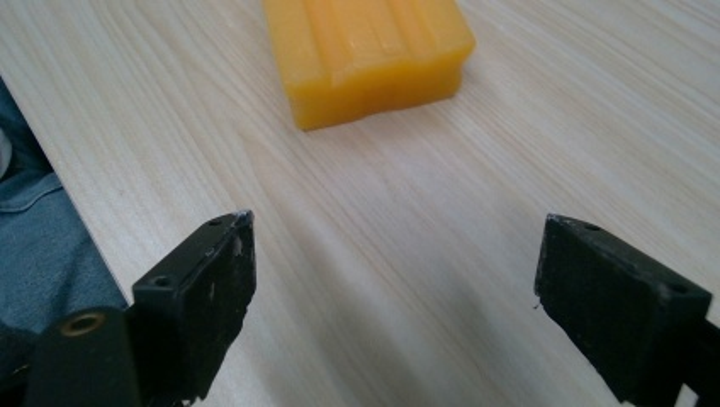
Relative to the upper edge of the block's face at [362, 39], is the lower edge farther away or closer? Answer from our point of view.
closer
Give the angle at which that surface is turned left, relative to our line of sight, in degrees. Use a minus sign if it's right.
-1
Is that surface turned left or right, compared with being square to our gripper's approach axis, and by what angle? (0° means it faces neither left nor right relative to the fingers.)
0°
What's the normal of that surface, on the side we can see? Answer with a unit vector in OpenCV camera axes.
(0.01, -0.32, -0.95)
